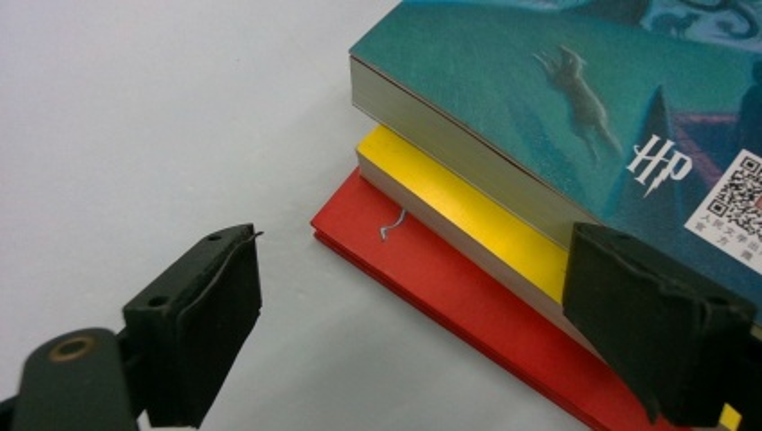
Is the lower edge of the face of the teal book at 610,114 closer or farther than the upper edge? Closer.
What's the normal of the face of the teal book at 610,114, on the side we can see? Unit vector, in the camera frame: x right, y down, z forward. [-0.07, -0.36, -0.93]
